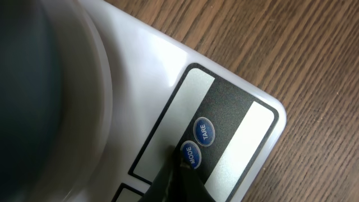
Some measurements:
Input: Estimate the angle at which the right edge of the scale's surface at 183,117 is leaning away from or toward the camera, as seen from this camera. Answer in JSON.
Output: {"direction": "away", "degrees": 2}
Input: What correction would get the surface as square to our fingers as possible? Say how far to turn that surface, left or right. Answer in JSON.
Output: {"turn": "left", "degrees": 1}
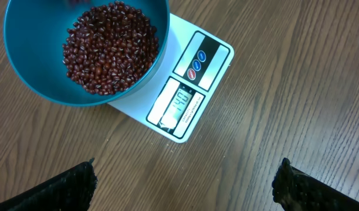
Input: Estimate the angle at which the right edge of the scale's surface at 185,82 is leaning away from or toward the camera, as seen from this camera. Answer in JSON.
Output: {"direction": "toward", "degrees": 1}
